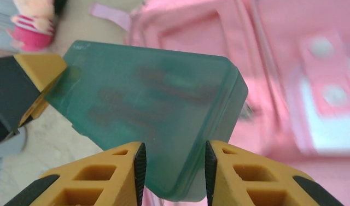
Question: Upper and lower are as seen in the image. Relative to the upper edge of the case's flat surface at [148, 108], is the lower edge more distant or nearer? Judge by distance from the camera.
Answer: Nearer

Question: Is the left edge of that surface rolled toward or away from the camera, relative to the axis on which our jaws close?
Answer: Away

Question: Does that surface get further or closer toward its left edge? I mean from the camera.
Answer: Further

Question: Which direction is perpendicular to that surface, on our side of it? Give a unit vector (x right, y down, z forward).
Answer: (-0.55, -0.31, -0.77)

